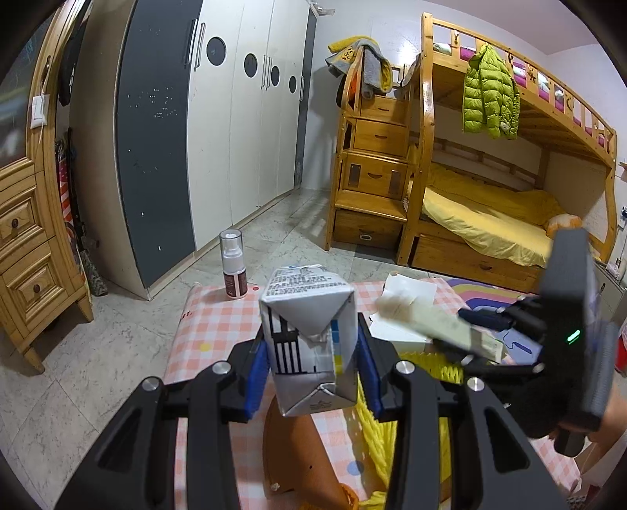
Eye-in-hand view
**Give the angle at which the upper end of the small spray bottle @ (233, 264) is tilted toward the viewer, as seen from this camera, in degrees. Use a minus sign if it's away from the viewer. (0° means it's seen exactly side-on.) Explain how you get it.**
Ends: upper (230, 229); lower (237, 299)
Axis, lower to upper (right, down, forward): (0.03, -0.94, -0.34)
Result: 22

